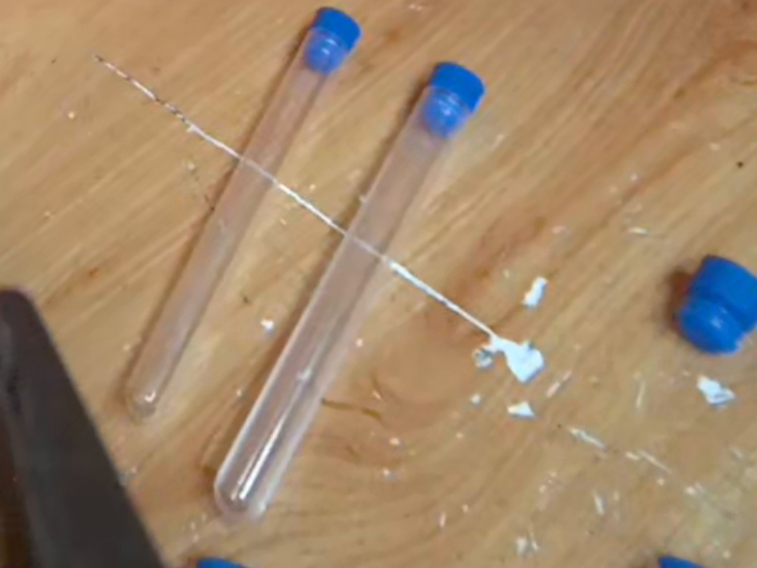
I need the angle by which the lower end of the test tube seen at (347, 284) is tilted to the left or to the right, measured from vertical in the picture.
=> 27° to the left.
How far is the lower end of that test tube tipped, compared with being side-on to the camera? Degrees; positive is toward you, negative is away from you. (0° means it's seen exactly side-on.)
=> 27
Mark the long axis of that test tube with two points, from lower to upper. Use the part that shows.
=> (229, 516) and (459, 65)
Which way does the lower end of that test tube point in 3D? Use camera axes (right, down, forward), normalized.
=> x=-0.45, y=0.77, z=-0.45
